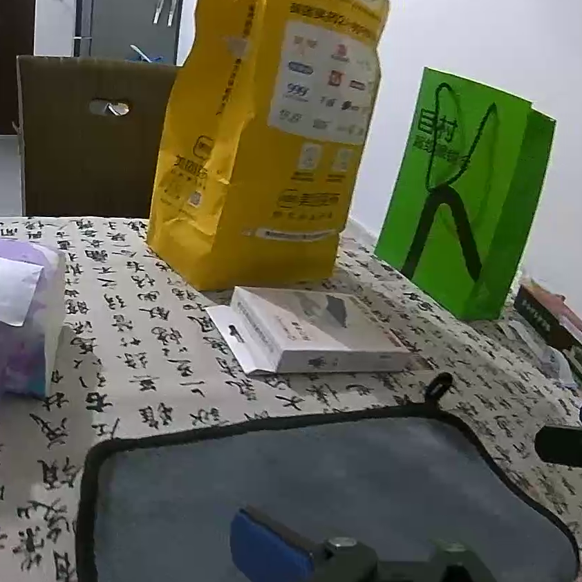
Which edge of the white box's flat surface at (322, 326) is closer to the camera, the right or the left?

Left.

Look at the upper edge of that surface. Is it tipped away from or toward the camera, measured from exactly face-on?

Away.

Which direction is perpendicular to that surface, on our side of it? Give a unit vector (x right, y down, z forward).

(0.28, -0.87, -0.40)

